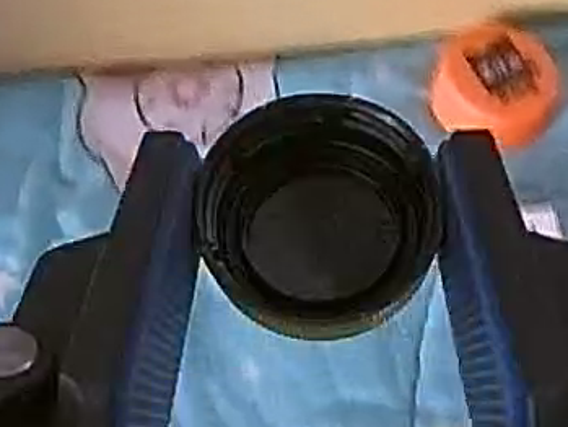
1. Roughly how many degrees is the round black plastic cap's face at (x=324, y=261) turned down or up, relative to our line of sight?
6 deg up
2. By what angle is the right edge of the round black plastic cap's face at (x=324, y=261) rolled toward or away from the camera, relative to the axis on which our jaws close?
1 deg toward the camera
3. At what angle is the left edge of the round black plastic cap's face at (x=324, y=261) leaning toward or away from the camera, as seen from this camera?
0 deg
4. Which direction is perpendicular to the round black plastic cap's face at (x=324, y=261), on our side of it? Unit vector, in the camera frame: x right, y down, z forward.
[-0.03, -0.15, -0.99]
